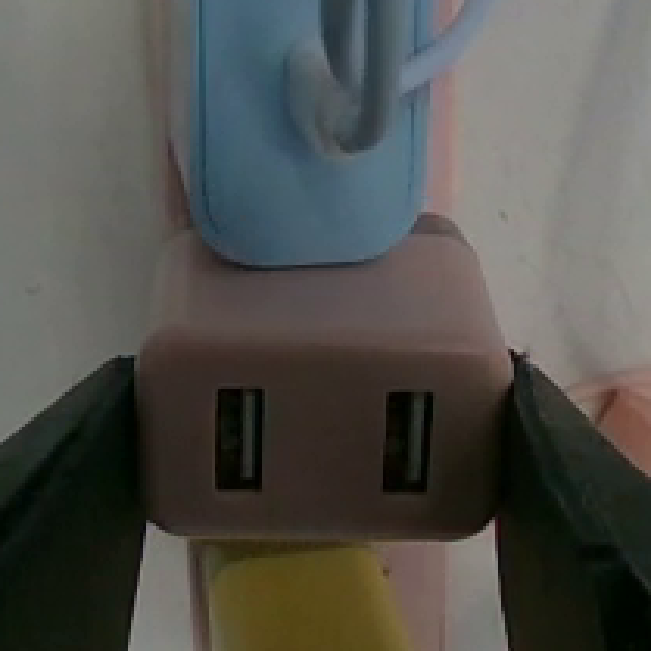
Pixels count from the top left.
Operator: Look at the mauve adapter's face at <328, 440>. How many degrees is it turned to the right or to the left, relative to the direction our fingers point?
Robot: right by 3°
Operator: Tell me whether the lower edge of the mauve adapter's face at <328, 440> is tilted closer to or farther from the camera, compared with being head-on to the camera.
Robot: farther
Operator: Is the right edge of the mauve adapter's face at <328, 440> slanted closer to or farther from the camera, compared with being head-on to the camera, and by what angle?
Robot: farther by 1°
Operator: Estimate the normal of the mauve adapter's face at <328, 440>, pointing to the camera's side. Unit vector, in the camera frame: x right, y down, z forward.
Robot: x=0.01, y=0.41, z=-0.91
